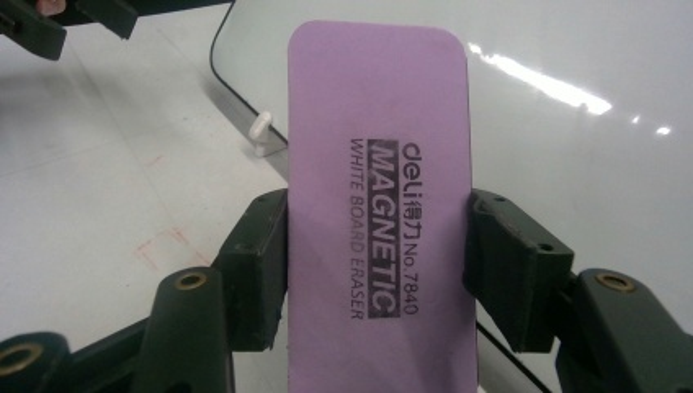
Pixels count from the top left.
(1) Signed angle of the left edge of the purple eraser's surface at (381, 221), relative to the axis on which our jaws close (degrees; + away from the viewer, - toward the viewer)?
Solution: -5
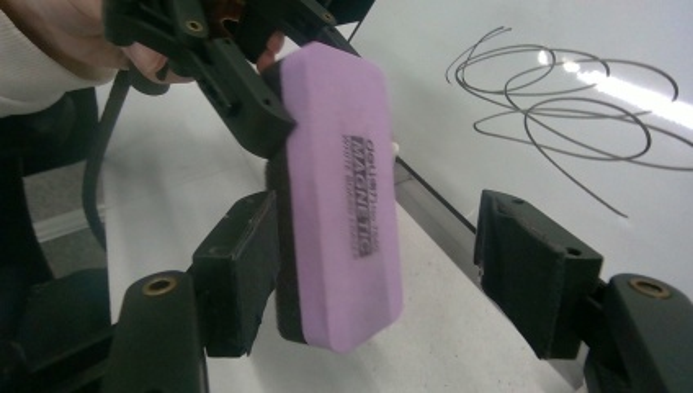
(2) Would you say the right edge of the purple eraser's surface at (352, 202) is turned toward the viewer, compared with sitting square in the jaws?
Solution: nope
